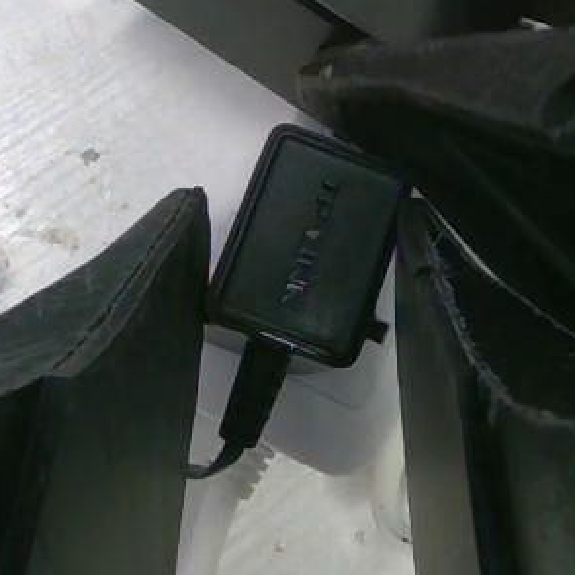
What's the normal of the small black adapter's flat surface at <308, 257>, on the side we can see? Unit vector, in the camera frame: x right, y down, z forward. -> [0.12, -0.10, -0.99]
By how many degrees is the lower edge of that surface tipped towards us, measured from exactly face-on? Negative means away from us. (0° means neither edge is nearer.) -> 8
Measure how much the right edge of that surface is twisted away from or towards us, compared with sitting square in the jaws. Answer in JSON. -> {"direction": "away", "degrees": 10}
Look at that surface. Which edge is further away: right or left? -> the right edge
